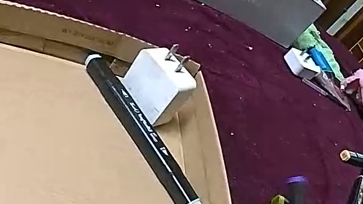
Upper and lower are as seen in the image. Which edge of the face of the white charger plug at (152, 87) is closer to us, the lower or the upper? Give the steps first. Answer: Normal (right, down, forward): x=-0.58, y=0.15, z=-0.80
Result: upper
